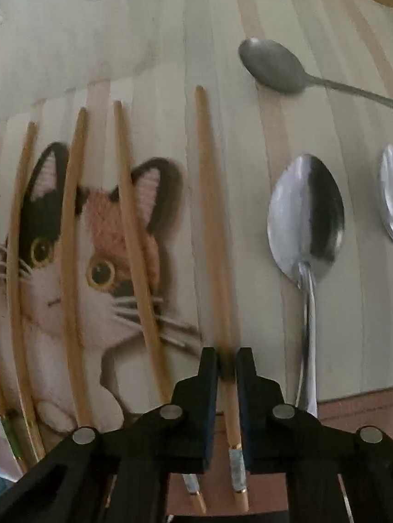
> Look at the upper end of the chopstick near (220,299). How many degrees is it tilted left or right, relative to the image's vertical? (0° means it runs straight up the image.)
5 degrees left
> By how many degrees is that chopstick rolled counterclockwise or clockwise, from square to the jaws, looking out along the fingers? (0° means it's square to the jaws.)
6 degrees counterclockwise
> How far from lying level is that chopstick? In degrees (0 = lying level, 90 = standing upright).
1 degree
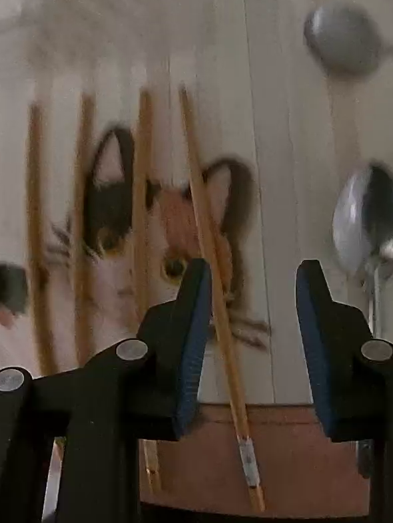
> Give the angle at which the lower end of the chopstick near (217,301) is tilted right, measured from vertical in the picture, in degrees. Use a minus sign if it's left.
10
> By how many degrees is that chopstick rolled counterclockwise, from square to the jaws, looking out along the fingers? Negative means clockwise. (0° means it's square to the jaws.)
11
